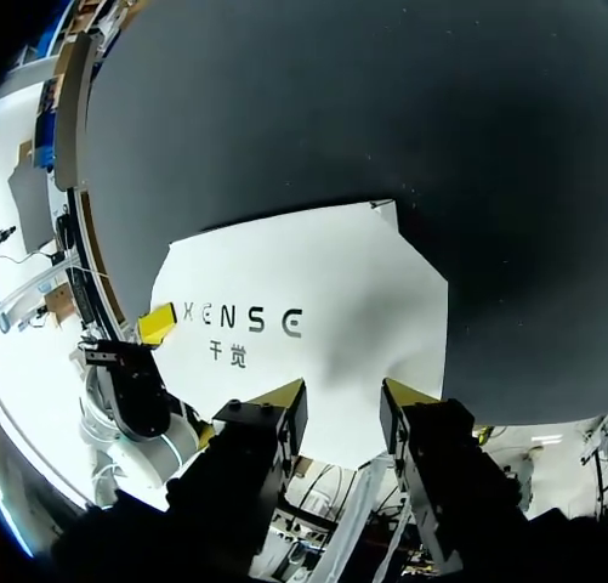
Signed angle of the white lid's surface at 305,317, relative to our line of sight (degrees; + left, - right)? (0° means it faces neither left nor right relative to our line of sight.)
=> 29
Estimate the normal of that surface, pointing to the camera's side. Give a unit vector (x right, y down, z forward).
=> (-0.48, -0.02, -0.88)
